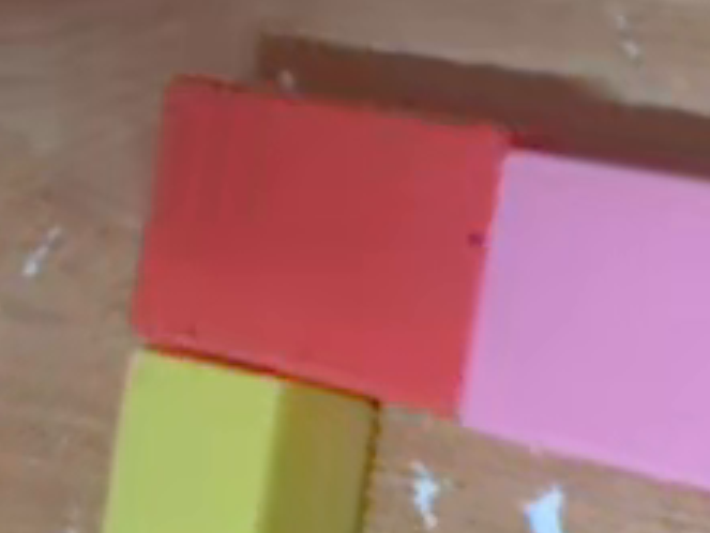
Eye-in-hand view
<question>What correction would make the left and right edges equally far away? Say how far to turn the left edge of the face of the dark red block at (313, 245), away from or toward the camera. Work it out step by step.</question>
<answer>Normal (right, down, forward): [-0.77, -0.21, -0.60]
Result: Turn it 53° toward the camera</answer>
